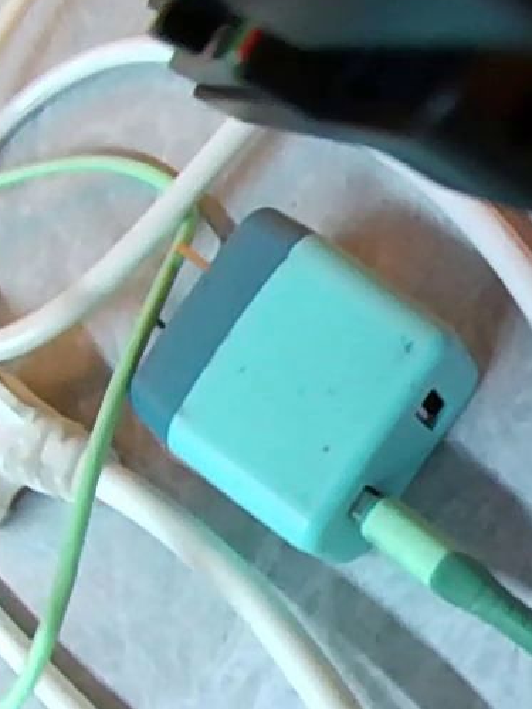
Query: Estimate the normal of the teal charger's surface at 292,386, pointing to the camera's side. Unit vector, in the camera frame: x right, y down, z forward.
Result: (-0.41, -0.32, -0.86)
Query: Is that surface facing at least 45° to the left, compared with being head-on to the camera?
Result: no
